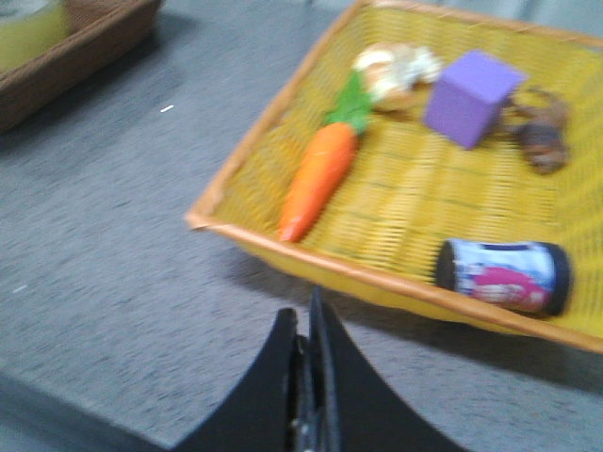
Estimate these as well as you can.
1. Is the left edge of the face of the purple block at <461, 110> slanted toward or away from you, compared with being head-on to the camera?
away
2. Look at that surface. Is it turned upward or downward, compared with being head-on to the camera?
down
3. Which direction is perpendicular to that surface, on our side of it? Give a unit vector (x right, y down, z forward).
(-0.71, 0.55, -0.45)
